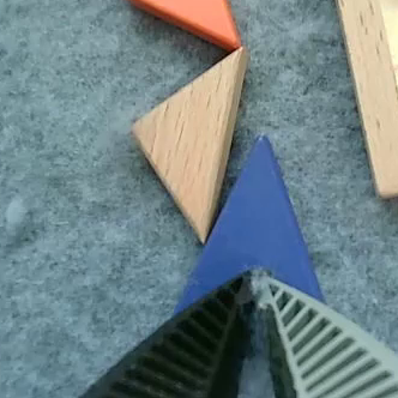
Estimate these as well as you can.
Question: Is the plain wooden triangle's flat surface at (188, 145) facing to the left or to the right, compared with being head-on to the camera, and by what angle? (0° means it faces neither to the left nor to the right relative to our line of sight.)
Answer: 17 degrees to the left

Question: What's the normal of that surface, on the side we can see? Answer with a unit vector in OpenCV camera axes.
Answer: [-0.27, -0.07, -0.96]

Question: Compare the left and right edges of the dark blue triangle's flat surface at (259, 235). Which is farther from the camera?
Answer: the left edge

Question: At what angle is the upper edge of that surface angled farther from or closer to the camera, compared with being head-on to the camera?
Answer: 0 degrees

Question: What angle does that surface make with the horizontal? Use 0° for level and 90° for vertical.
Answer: 1 degree

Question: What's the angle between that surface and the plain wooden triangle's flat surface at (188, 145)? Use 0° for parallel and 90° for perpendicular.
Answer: 0 degrees

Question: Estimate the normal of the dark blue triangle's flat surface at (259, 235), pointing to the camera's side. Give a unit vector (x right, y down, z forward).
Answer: [-0.27, -0.06, -0.96]

